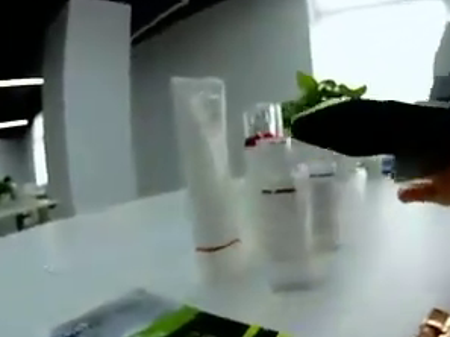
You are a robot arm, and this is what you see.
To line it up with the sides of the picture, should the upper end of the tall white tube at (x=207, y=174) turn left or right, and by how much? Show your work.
Ends: upper (x=194, y=75); lower (x=225, y=273)
Result: Turn it right by 9°.
